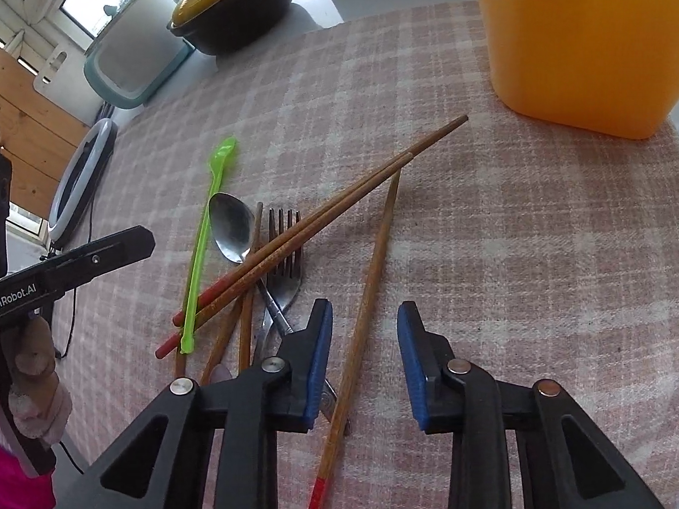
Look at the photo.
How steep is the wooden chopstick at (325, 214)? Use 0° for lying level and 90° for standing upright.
2°
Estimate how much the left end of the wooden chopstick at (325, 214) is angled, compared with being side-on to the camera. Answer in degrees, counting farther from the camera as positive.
8
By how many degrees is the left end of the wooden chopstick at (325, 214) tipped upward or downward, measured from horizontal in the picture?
down by 36°
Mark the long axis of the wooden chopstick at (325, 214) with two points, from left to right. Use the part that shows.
(189, 319) and (466, 115)
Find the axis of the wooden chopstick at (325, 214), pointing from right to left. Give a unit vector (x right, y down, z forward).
(-0.80, 0.58, 0.14)
